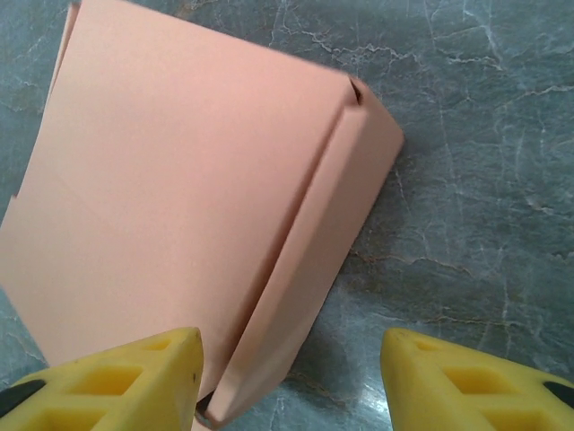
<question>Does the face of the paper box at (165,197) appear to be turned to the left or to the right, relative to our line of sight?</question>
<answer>To the left.</answer>
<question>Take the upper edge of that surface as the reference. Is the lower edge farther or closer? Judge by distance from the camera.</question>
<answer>Closer.</answer>
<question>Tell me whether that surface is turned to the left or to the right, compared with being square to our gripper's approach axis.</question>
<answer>To the left.</answer>
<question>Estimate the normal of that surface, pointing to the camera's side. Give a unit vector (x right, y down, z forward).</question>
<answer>[-0.52, -0.09, -0.85]</answer>
